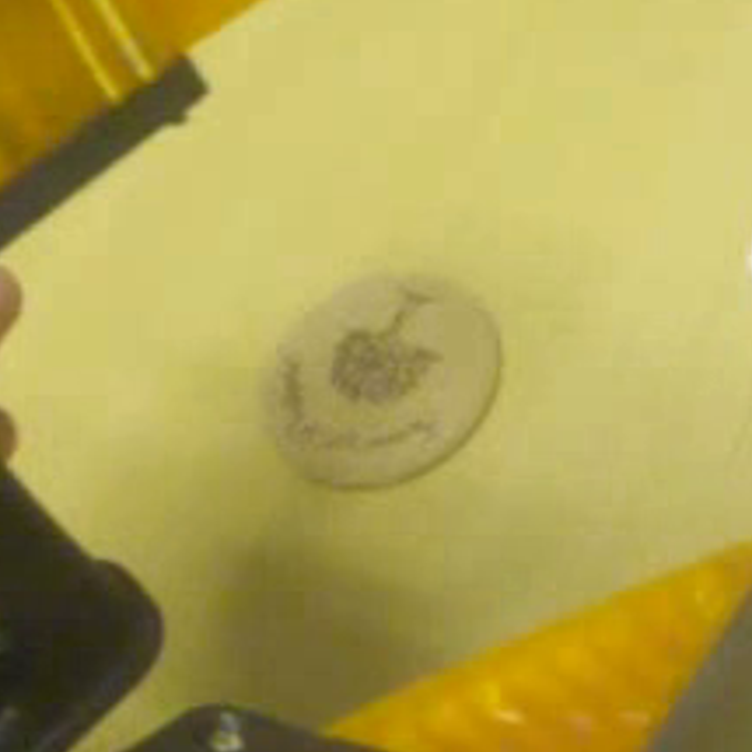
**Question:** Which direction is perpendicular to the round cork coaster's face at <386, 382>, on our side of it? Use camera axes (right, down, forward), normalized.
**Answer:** [-0.44, -0.51, -0.74]

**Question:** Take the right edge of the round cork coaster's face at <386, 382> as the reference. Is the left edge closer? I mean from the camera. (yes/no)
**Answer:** No.

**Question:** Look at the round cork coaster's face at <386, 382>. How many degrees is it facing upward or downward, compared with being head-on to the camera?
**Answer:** Upward by 34 degrees.

